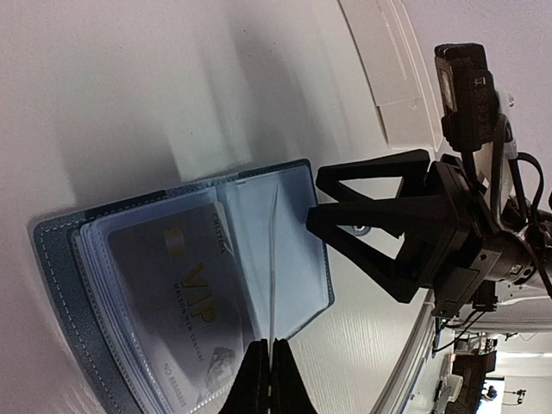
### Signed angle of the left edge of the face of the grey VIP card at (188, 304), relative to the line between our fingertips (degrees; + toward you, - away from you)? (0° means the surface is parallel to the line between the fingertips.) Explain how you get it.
Normal (right, down, forward): (0.75, -0.04, -0.66)
Line between the fingertips: (1.00, 0.00, 0.02)
Result: 47

